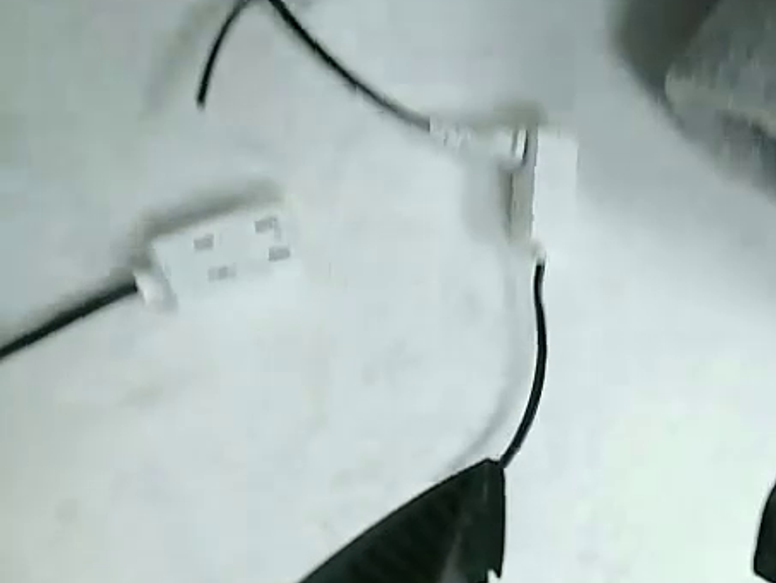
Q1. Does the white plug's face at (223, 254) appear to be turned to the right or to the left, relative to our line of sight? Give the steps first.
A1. Normal (right, down, forward): (0.33, 0.06, -0.94)
Result: right

